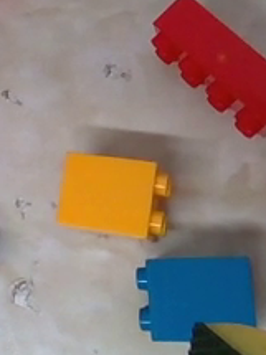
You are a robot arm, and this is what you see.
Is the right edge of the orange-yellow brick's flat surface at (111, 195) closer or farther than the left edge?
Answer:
Closer.
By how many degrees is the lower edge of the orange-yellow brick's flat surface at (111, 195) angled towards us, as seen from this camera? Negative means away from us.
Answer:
7
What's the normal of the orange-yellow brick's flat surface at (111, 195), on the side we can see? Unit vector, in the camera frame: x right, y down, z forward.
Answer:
x=-0.14, y=-0.14, z=-0.98
